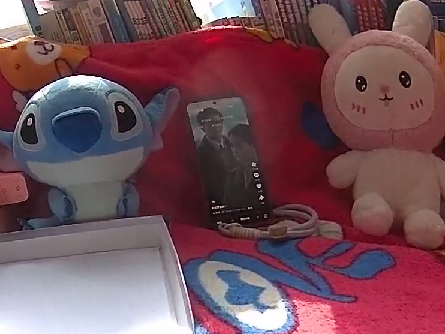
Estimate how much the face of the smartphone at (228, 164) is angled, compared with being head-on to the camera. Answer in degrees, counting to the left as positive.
-6
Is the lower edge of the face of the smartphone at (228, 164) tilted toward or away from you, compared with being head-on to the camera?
toward
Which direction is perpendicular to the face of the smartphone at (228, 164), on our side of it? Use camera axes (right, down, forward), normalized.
(0.08, -0.28, -0.96)
